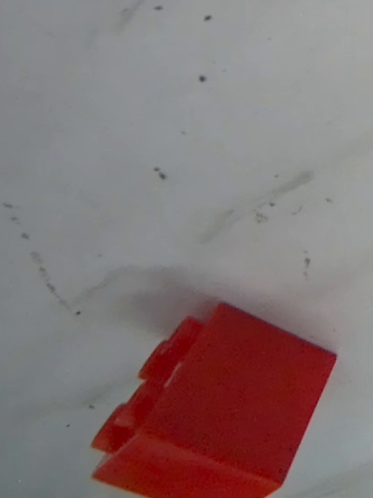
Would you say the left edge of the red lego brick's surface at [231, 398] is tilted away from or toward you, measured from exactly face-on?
toward me
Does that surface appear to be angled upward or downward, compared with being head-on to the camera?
upward
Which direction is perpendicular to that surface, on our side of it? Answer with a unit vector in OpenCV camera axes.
x=0.24, y=-0.31, z=-0.92
